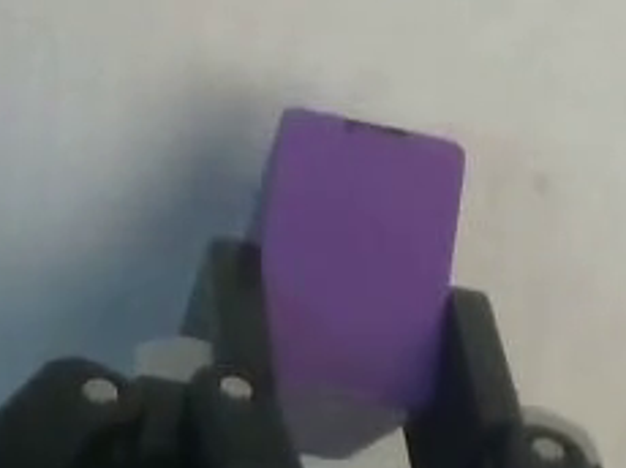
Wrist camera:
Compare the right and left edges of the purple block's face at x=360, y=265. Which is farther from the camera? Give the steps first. Normal (right, down, forward): [0.16, -0.40, -0.90]
Result: the right edge
